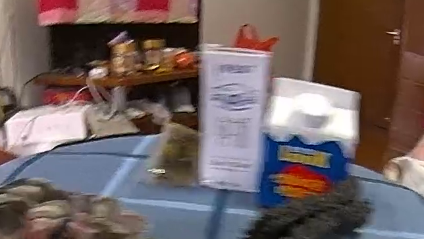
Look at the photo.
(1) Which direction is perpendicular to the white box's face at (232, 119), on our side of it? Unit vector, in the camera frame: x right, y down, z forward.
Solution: [-0.17, 0.24, -0.96]
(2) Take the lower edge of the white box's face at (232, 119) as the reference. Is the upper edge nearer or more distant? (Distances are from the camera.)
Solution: nearer
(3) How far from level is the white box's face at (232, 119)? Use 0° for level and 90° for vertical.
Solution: 88 degrees
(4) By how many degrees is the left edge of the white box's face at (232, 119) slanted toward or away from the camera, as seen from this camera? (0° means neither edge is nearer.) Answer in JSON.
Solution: {"direction": "away", "degrees": 7}
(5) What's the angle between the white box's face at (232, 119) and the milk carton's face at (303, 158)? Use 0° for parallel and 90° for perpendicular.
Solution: 3 degrees
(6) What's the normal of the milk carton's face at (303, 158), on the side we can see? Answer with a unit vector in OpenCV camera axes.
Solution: [-0.22, 0.20, -0.96]
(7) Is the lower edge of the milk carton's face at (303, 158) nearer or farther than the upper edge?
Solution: farther
